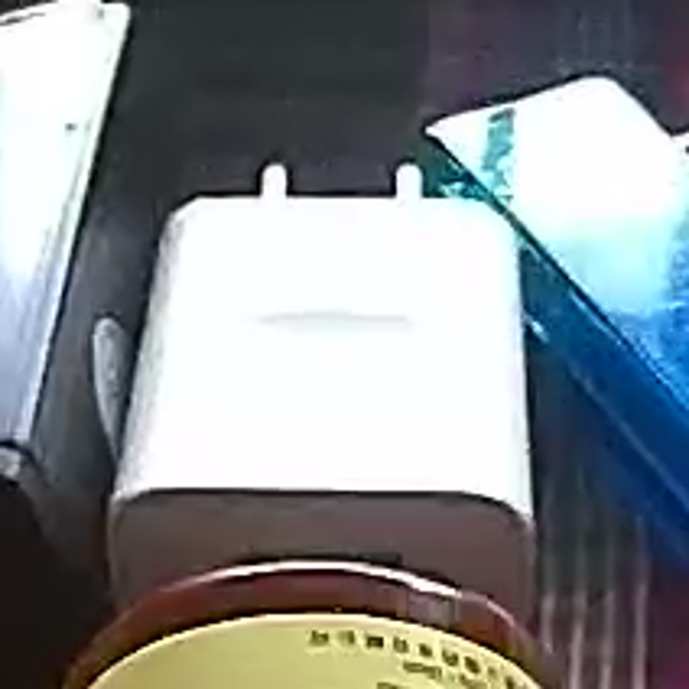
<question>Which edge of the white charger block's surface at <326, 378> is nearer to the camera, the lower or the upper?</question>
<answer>Lower</answer>
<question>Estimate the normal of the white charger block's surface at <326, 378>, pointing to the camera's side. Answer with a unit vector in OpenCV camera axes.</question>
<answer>[0.05, -0.78, -0.63]</answer>
